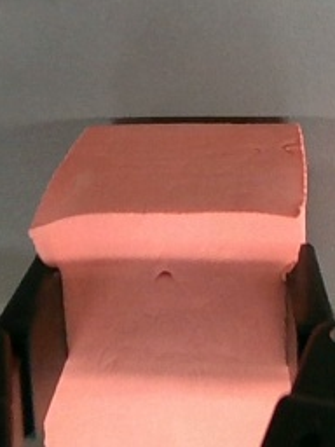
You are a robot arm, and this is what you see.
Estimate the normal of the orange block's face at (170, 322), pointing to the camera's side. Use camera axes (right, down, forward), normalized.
(-0.11, 0.44, -0.89)
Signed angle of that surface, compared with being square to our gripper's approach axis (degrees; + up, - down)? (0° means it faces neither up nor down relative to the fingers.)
-4
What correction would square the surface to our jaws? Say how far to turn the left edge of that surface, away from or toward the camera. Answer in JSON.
{"turn": "toward", "degrees": 3}
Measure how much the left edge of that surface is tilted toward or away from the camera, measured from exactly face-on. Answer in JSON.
{"direction": "away", "degrees": 7}
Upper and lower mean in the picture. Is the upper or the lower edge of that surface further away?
The lower edge
